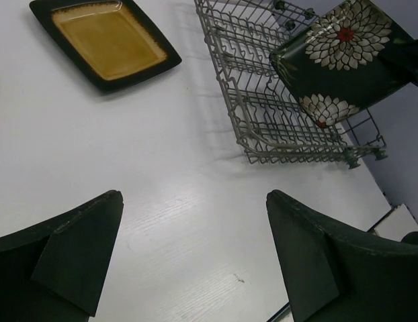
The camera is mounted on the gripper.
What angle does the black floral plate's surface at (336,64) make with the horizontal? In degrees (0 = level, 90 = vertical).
56°
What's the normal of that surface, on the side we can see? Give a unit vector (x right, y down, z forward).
x=-0.40, y=-0.07, z=-0.91
